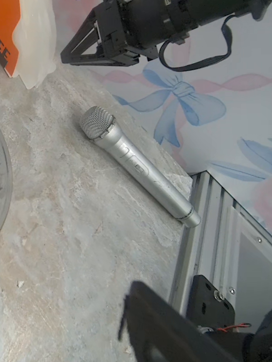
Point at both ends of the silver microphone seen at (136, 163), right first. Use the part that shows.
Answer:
(197, 225) and (85, 112)
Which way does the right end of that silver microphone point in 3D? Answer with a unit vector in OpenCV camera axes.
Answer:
x=0.60, y=0.62, z=0.51
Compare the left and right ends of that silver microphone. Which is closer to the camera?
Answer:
the left end
